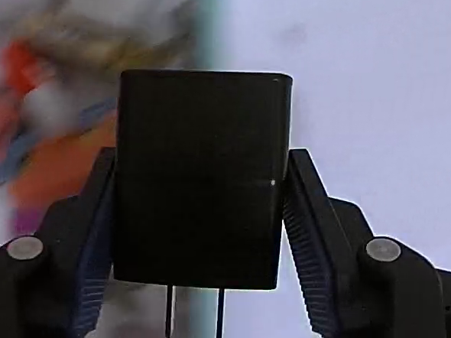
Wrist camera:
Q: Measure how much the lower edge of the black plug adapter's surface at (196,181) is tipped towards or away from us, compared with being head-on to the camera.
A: away by 5 degrees
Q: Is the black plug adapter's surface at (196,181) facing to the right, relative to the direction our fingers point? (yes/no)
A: no
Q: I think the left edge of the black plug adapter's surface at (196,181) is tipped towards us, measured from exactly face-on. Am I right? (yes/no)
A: no
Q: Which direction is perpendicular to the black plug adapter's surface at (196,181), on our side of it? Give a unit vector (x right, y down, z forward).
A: [-0.09, 0.06, -0.99]
